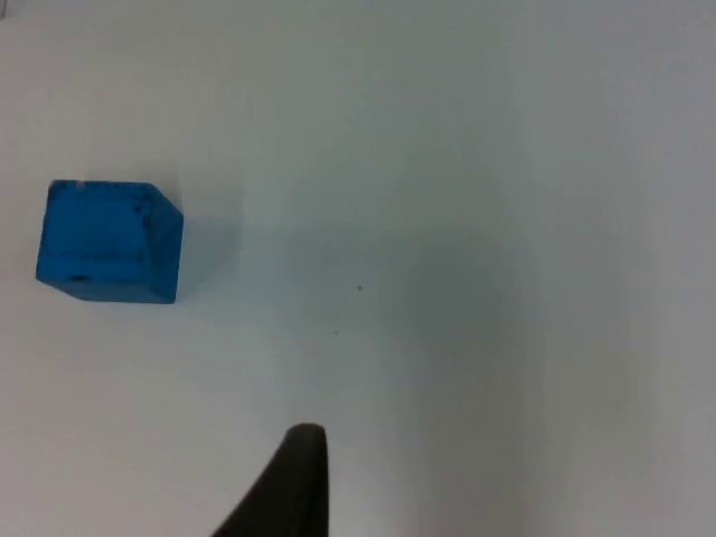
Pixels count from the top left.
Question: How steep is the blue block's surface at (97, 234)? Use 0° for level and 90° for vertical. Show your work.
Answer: Normal (right, down, forward): (-0.04, -0.22, -0.97)
Up: (-0.04, -0.26, -0.96)
Result: 2°

